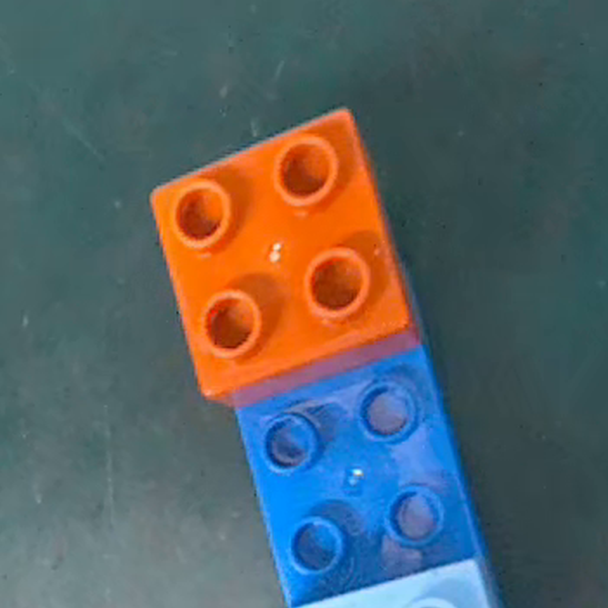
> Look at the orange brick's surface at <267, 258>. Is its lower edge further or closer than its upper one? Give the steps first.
Normal (right, down, forward): (-0.14, -0.17, -0.97)
Result: Closer.
